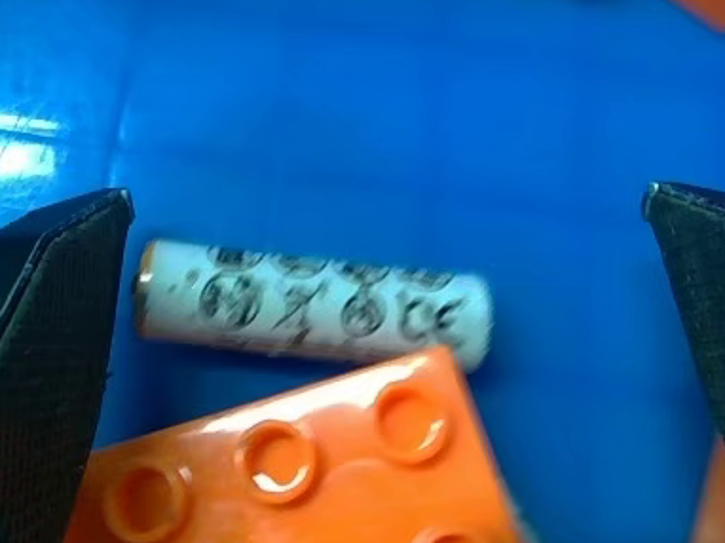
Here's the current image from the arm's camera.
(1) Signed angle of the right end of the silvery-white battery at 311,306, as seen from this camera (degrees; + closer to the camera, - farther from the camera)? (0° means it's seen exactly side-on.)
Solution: -6
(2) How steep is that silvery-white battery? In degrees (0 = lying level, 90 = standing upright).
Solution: 2 degrees
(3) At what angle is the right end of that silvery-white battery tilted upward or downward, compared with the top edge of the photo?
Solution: 5 degrees downward
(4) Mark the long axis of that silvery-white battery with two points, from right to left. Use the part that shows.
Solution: 492,321 and 136,290
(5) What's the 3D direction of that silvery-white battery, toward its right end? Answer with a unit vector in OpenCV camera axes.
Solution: x=0.98, y=0.08, z=0.16
